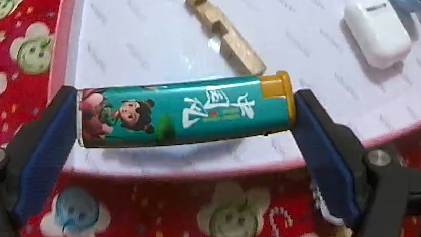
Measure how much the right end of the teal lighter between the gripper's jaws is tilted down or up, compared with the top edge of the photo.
Up by 6°

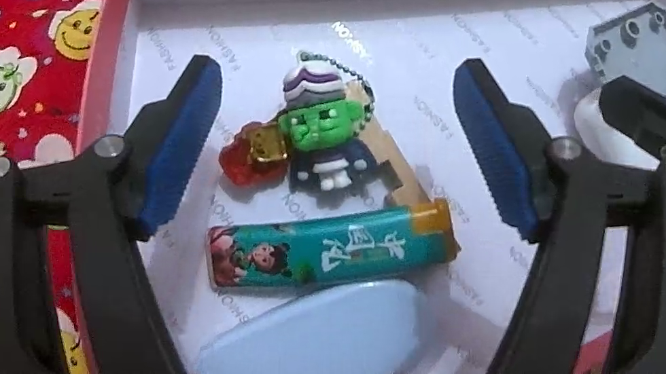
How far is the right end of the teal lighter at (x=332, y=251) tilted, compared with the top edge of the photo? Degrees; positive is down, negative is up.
-9

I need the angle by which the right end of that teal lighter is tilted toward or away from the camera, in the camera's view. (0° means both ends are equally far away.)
Toward by 6°

